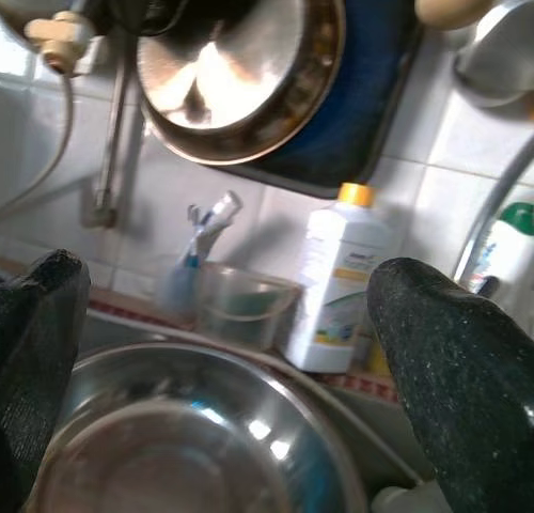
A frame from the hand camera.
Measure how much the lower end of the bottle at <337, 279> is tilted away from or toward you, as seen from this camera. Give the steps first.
Ends: lower <316, 374>; upper <358, 184>
Axis, upper to lower (right, down, forward): (-0.20, 0.98, 0.07)
Result: Away from me by 5°.
